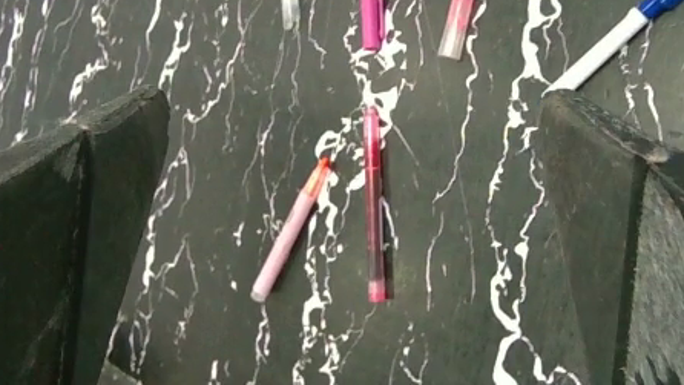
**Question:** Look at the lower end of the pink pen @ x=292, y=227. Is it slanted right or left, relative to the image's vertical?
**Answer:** left

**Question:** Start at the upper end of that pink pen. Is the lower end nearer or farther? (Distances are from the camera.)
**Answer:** farther

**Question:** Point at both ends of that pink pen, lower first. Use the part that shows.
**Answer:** x=255, y=300 and x=327, y=158

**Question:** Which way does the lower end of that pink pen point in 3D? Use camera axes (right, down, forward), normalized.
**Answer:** [-0.44, 0.86, 0.27]

